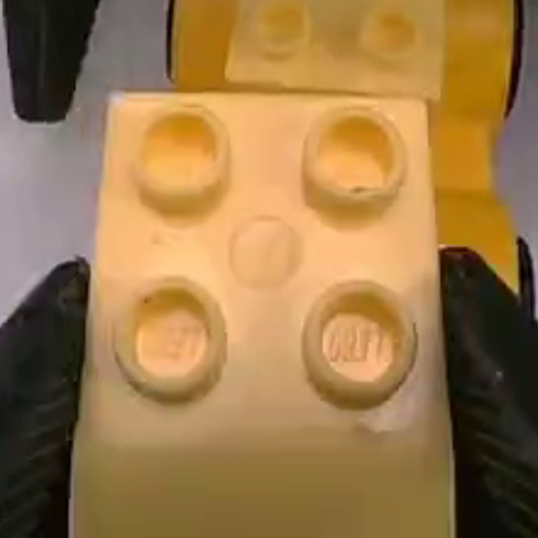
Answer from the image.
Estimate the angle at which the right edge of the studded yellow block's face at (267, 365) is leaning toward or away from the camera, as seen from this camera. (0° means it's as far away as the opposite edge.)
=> 1 degree toward the camera
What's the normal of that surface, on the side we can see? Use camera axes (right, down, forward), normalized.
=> x=-0.02, y=-0.16, z=-0.99
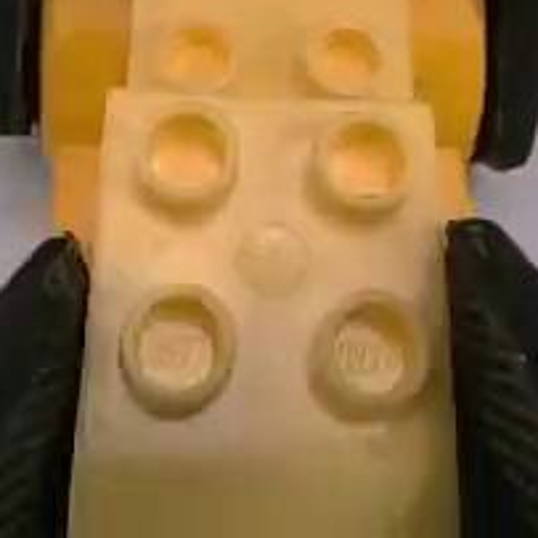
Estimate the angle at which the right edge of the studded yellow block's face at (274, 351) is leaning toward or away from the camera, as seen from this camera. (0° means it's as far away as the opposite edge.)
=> 6 degrees away from the camera
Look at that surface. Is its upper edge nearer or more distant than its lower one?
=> More distant
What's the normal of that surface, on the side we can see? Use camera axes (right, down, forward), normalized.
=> x=0.11, y=-0.26, z=-0.96
